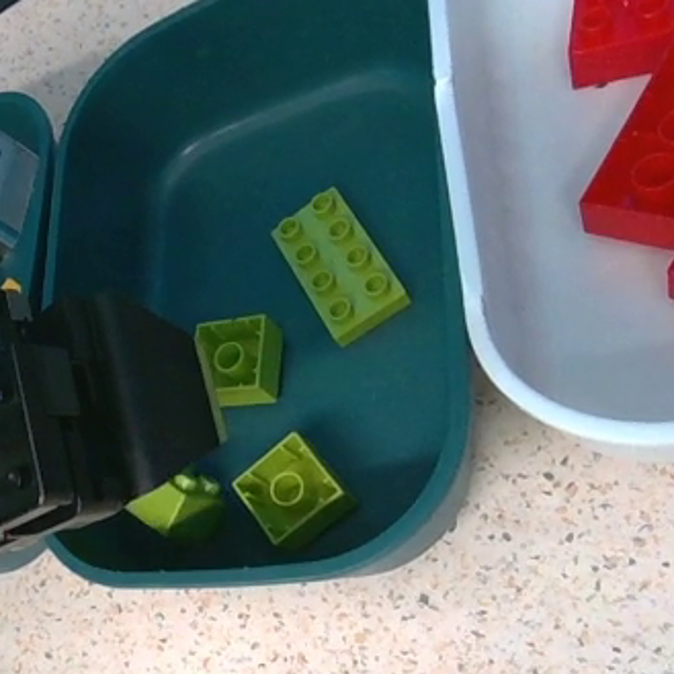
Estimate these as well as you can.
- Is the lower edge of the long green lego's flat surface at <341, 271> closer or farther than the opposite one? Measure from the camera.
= closer
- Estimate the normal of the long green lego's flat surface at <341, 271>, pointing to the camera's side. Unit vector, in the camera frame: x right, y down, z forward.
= (-0.36, -0.38, -0.85)
